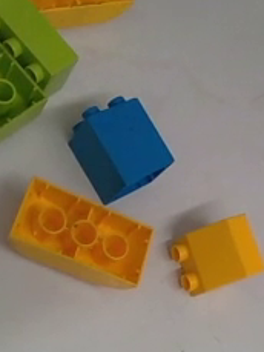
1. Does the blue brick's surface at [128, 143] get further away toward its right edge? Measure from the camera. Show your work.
Normal (right, down, forward): x=0.39, y=-0.35, z=-0.85
Result: Yes
